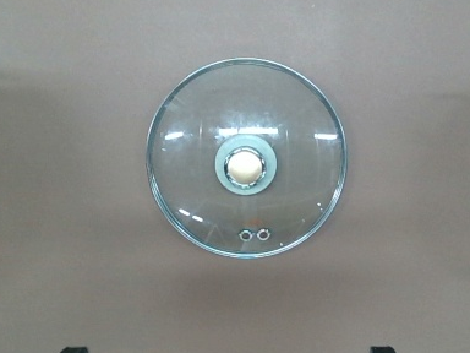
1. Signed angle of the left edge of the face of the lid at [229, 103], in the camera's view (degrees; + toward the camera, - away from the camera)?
-4
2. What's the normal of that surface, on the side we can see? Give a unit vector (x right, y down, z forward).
[-0.06, 0.14, -0.99]
